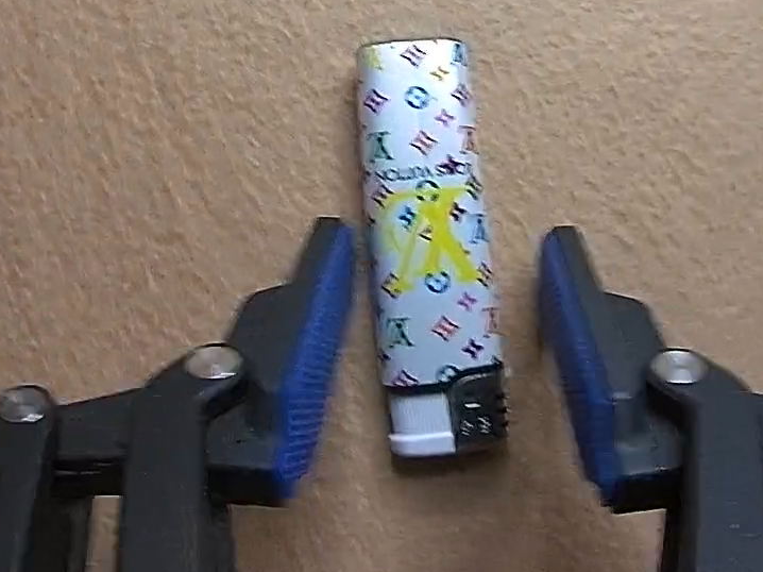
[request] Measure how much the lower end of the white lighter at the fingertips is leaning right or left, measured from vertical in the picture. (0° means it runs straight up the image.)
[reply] Right by 4°.
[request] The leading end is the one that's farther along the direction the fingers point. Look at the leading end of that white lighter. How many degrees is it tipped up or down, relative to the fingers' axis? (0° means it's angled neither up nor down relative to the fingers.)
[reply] Up by 57°.
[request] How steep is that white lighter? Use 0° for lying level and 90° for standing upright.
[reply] 1°.
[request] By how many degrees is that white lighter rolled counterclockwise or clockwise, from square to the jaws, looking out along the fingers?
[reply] Counterclockwise by 5°.
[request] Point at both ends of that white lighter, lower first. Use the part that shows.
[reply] x=448, y=458 and x=415, y=39
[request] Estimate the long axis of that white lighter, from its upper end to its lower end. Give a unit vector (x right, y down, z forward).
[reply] [0.07, 1.00, 0.04]
